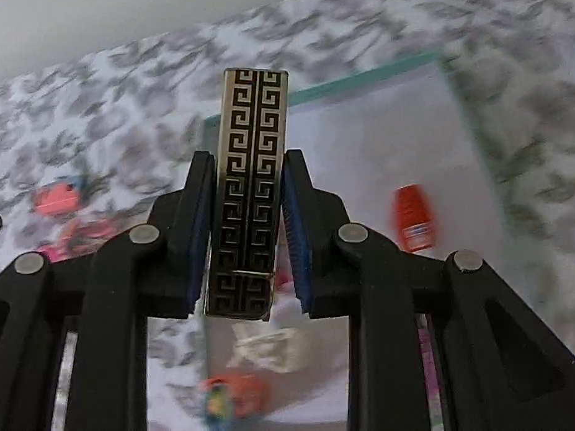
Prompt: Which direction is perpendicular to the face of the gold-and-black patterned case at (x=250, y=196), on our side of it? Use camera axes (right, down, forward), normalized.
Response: (0.08, 0.04, -1.00)

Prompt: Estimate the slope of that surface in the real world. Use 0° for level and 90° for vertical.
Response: 29 degrees

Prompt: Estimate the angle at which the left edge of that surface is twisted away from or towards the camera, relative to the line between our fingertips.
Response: 2 degrees away

